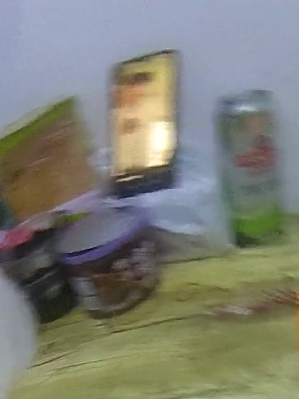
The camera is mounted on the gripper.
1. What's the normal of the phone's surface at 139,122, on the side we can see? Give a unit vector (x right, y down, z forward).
x=-0.28, y=-0.01, z=-0.96
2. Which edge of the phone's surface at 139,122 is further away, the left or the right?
The left edge
